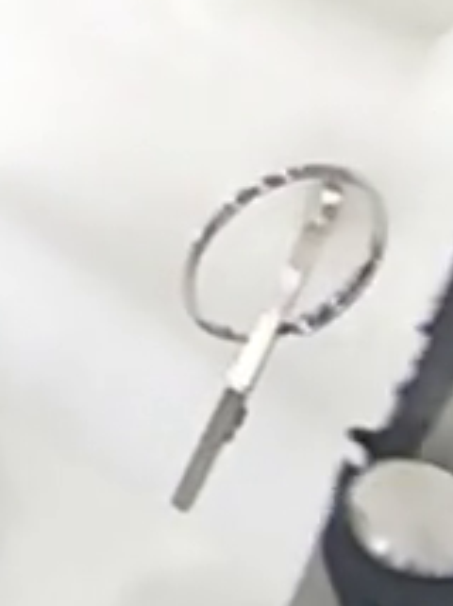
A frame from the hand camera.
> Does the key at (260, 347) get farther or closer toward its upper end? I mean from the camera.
Closer
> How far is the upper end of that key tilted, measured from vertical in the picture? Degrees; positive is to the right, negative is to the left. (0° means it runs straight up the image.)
27
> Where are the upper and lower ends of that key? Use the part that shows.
(342, 184) and (178, 508)
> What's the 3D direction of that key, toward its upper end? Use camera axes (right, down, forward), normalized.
(0.33, -0.70, -0.63)
